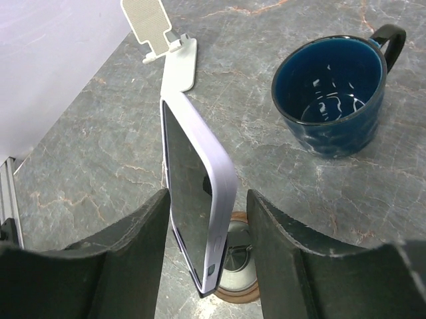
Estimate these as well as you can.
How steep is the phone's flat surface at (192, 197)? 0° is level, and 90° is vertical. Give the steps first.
Normal (right, down, forward): x=-0.90, y=0.27, z=-0.34
Up: x=-0.49, y=-0.37, z=-0.79
Result: 53°.
